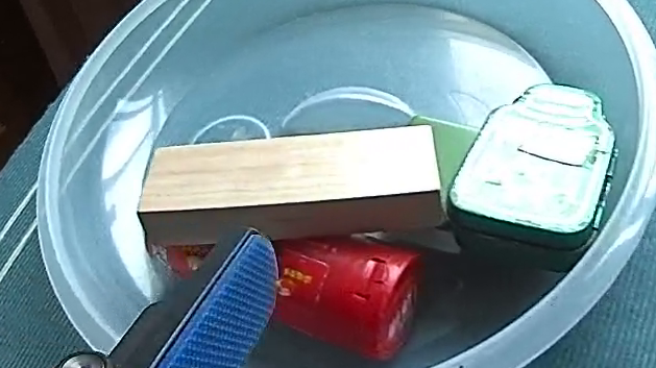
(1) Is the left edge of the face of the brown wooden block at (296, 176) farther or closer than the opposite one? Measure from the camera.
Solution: farther
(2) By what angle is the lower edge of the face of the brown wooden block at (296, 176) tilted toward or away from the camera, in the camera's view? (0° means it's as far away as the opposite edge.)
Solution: toward by 48 degrees
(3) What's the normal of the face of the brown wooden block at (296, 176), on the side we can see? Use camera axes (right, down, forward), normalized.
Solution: x=-0.17, y=-0.72, z=-0.67
